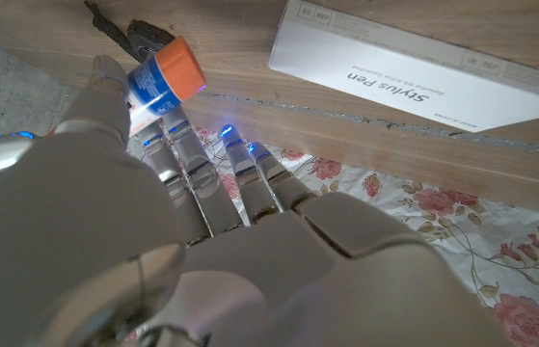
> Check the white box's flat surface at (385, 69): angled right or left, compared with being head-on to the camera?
left
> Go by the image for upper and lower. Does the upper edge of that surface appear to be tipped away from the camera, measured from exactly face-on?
no
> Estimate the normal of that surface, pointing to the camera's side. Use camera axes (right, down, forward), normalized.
(-0.29, 0.95, -0.14)
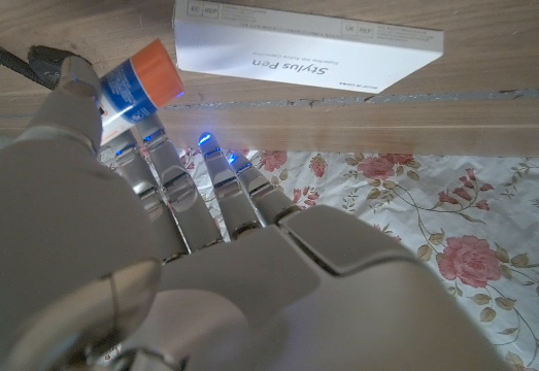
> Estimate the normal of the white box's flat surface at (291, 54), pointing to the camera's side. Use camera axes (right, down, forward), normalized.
(-0.07, 0.99, -0.13)
